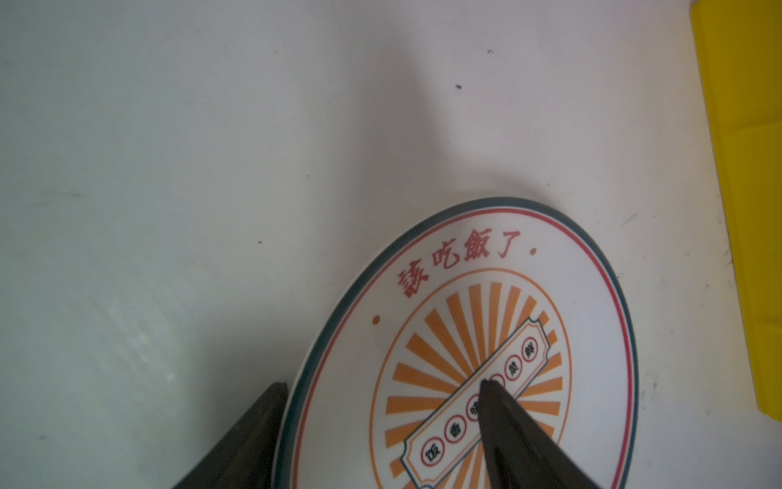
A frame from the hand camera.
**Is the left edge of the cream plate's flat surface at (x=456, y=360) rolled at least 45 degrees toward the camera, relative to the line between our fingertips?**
Nope.

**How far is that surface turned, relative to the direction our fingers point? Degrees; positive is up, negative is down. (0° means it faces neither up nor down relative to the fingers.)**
25

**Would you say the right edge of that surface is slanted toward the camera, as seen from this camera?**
Nope.

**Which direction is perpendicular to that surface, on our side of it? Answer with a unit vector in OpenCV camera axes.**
(0.41, 0.04, -0.91)

